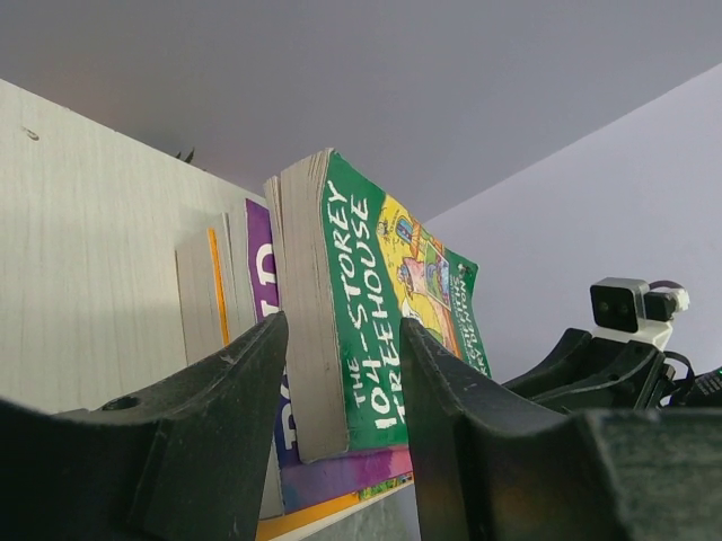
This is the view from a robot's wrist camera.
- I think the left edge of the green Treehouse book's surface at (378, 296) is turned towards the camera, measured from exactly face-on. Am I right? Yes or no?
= Yes.
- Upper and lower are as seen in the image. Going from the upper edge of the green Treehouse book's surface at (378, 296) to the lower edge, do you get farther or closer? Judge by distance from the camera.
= Closer.
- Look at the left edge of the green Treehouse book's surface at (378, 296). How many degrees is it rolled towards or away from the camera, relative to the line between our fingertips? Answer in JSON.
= {"direction": "towards", "degrees": 59}
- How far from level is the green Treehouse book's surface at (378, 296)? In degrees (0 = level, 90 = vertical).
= 10 degrees.
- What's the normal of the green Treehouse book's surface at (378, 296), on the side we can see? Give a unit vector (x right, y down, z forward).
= [0.86, -0.26, -0.45]
